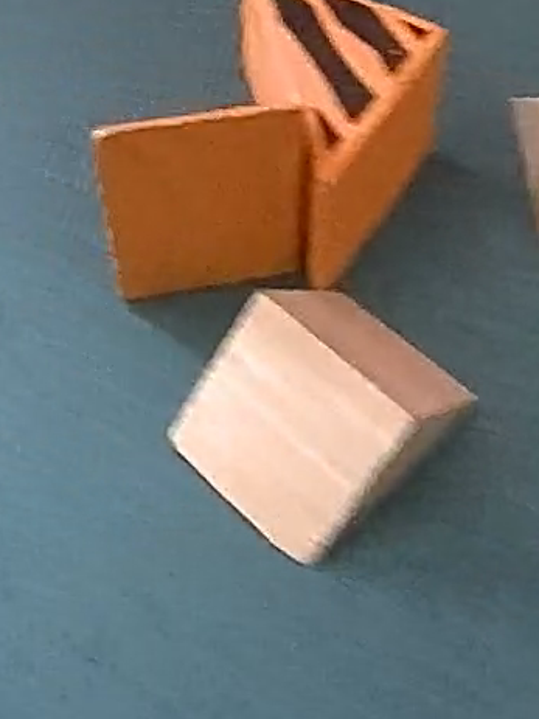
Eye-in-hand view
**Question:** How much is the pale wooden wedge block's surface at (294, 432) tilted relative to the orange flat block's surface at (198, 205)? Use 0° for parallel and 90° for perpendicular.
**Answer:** 65°

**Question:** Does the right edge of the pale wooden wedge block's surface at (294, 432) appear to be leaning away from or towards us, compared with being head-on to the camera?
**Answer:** towards us

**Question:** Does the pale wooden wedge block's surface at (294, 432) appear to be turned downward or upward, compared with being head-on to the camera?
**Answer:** downward

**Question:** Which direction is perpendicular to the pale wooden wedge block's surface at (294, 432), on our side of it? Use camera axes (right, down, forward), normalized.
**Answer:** [-0.49, 0.08, -0.87]

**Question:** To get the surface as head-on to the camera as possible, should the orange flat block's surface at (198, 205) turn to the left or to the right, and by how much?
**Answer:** turn it to the left by 12°

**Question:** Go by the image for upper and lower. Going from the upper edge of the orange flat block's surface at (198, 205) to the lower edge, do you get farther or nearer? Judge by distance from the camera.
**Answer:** farther

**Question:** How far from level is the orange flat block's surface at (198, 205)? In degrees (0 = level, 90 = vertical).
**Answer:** 88°

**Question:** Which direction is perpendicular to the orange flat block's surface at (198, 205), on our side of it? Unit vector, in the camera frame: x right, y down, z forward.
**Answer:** [0.18, 0.83, -0.52]

